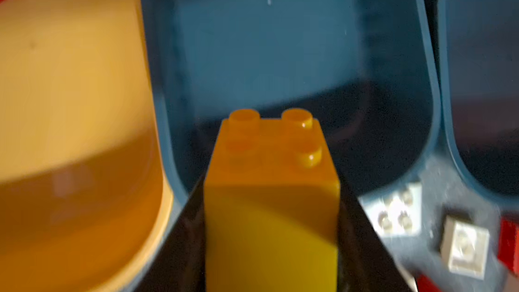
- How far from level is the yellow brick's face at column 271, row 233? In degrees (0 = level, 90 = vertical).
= 17 degrees
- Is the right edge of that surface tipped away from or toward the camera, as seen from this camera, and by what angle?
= 2 degrees away
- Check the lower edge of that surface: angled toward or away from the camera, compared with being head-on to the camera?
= away
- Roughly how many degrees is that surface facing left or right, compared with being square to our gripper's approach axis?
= 1 degree right
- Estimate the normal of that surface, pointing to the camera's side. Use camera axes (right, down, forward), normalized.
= [-0.01, 0.48, -0.88]
